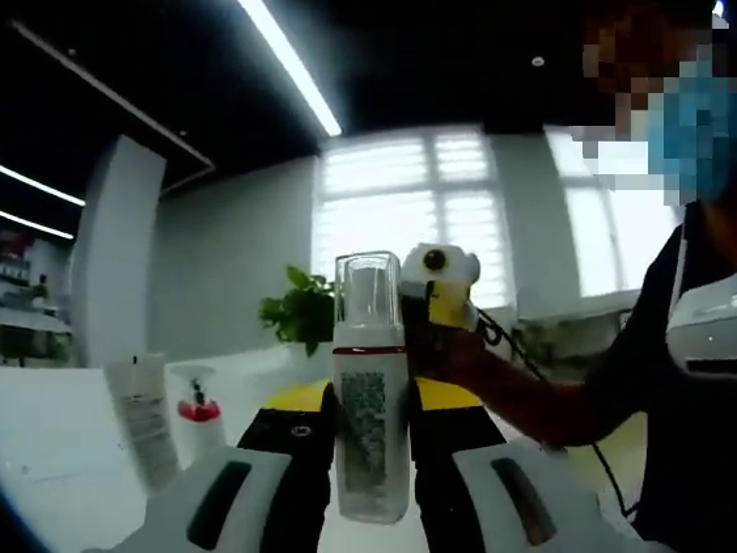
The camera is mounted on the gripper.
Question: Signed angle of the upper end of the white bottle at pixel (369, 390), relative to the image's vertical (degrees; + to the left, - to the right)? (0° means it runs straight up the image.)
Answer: 2

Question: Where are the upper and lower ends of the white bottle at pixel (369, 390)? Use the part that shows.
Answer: (365, 251) and (373, 525)

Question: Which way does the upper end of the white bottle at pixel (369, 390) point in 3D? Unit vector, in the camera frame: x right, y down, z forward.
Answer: (-0.03, -0.97, 0.25)

